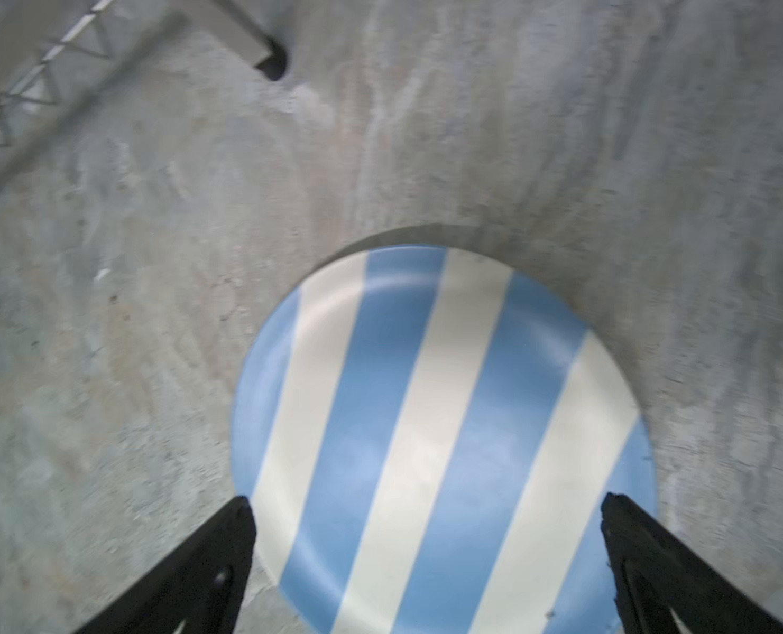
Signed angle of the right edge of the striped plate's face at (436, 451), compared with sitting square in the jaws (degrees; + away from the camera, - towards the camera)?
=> -15
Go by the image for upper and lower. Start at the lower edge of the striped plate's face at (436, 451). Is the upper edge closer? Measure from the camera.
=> Yes
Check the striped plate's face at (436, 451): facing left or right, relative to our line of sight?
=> Left
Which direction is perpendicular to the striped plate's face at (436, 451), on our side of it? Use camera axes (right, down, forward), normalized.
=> [-0.34, 0.11, -0.93]
